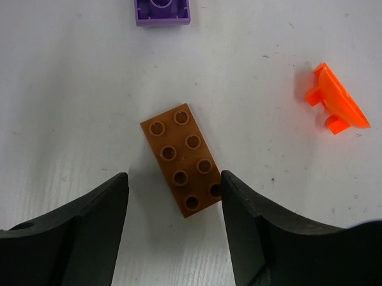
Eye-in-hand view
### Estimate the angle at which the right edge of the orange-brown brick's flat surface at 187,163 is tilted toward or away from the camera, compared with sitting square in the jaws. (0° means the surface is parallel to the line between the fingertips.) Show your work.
Normal (right, down, forward): x=0.10, y=-0.09, z=-0.99
Line between the fingertips: x=1.00, y=-0.01, z=0.02
Result: Away by 4 deg

